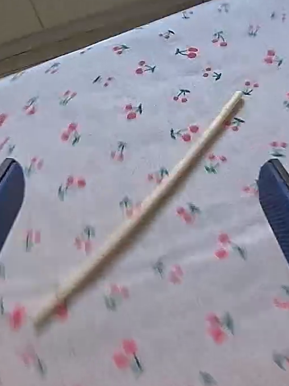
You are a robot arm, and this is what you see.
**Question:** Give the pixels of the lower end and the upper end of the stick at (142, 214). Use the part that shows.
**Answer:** (32, 325) and (242, 93)

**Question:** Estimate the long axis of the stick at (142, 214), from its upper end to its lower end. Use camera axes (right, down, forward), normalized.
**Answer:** (-0.64, 0.73, -0.24)

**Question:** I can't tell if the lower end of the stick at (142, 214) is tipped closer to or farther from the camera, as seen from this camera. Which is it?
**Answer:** Closer to the camera

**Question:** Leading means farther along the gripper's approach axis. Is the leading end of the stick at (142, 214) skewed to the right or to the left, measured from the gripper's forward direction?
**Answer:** To the right

